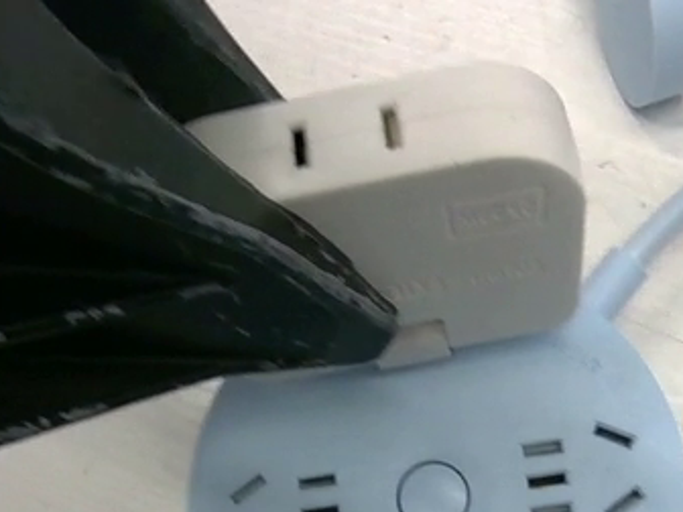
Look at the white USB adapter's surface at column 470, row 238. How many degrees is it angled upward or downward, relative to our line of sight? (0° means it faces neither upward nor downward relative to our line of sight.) down by 53 degrees
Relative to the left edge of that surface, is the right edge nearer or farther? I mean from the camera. farther
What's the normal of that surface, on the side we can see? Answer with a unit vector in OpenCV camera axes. [0.09, 0.80, -0.59]
